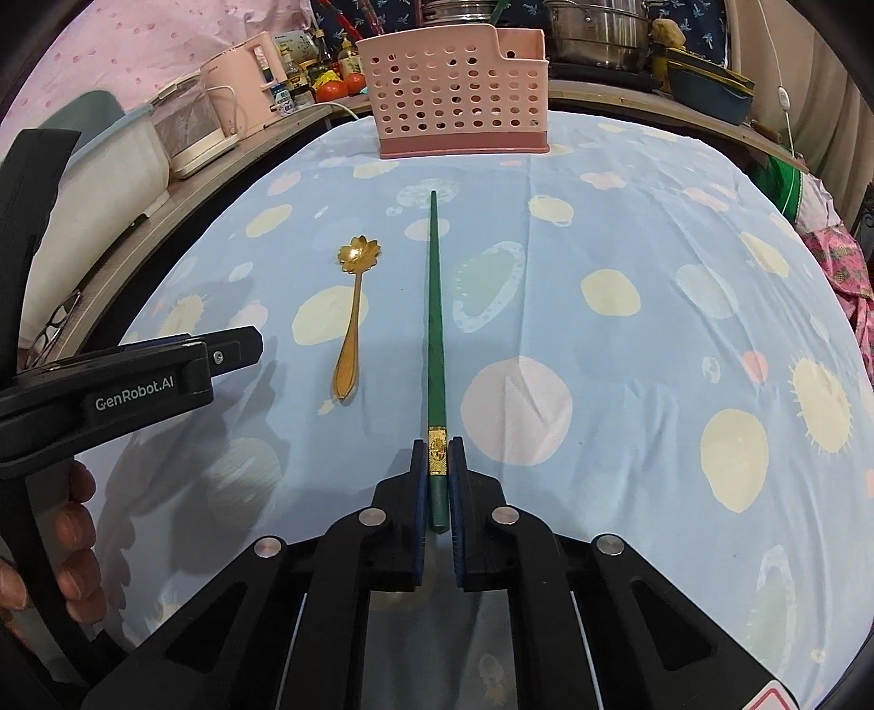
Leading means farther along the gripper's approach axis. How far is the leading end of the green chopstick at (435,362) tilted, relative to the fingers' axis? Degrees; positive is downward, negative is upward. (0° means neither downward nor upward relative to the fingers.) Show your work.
Ends: upper (433,191); lower (439,533)
Axis, lower to upper (right, down, forward): [-0.02, -0.78, 0.63]
Fingers: [0.00, -0.22, 0.98]
Result: -38
